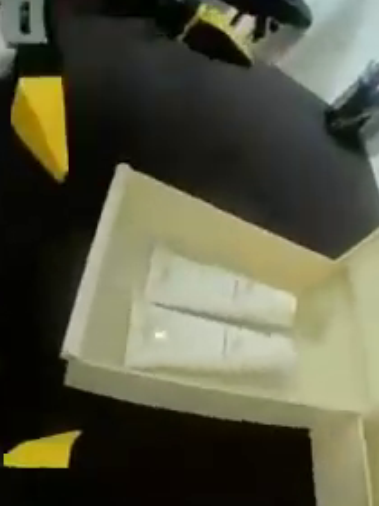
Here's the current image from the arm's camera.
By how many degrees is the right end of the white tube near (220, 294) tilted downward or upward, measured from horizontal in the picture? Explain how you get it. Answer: Ends: right (294, 313); left (147, 274)
Result: 15 degrees downward
